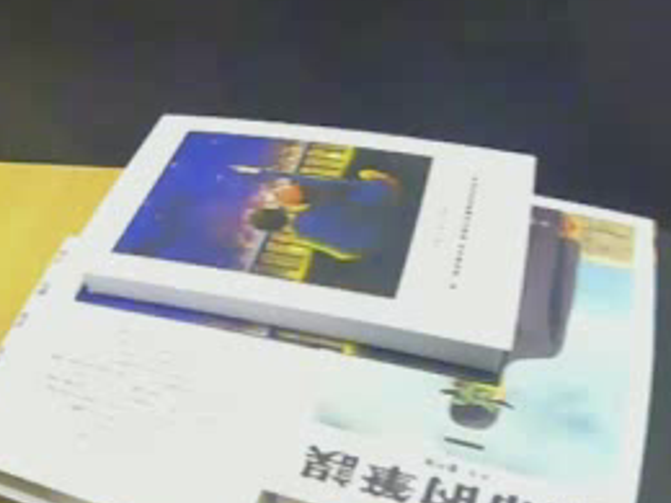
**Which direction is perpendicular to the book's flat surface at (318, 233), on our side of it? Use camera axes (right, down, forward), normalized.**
x=-0.06, y=-0.71, z=-0.70

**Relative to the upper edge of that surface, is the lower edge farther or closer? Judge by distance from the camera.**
Closer

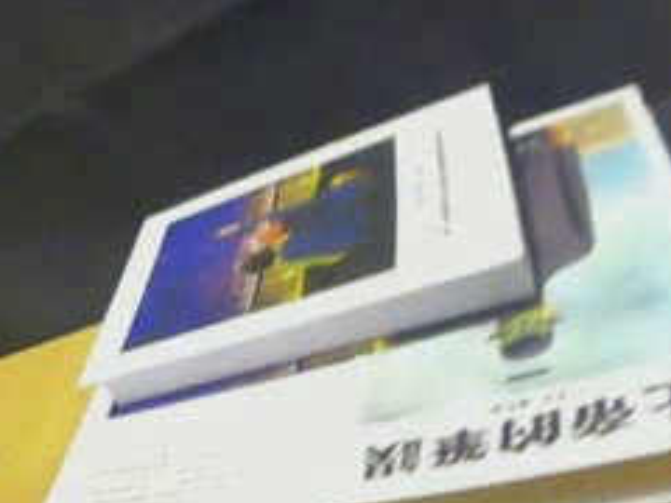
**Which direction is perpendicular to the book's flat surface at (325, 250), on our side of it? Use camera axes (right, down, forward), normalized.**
x=-0.46, y=-0.72, z=-0.52

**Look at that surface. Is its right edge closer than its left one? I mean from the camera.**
Yep

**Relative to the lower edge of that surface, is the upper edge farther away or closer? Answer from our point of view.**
Farther away

